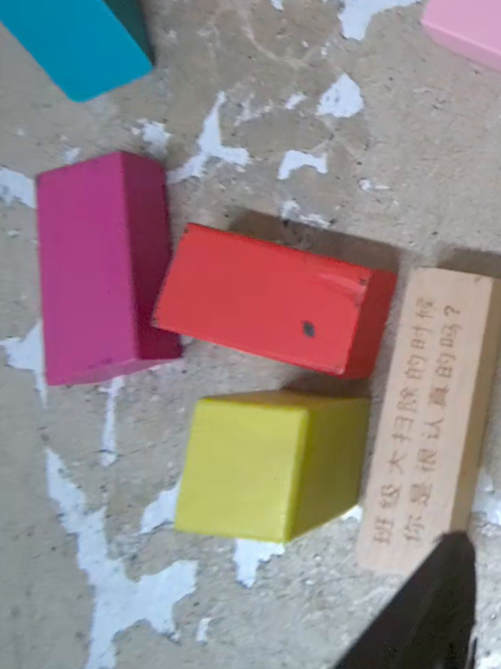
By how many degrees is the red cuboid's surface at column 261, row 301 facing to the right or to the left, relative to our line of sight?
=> left by 37°
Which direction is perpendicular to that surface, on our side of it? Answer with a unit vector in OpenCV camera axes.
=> x=-0.61, y=-0.04, z=-0.79
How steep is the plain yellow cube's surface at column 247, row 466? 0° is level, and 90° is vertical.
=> 1°
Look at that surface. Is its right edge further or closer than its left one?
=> closer
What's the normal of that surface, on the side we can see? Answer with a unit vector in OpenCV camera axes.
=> x=-0.60, y=-0.02, z=-0.80
